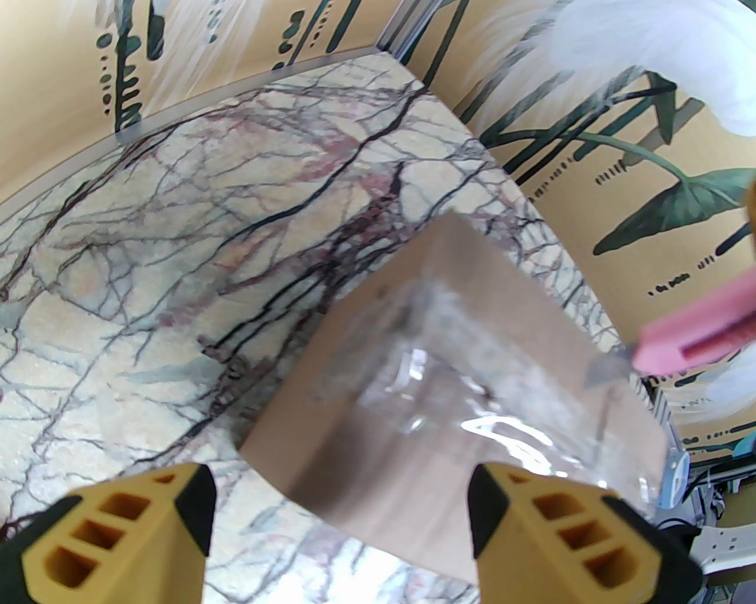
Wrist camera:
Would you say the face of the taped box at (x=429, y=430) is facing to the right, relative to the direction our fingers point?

Yep

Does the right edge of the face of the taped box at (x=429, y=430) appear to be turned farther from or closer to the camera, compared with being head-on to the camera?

Farther

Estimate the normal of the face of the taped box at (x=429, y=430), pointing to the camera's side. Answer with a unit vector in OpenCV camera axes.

[0.35, -0.21, -0.91]

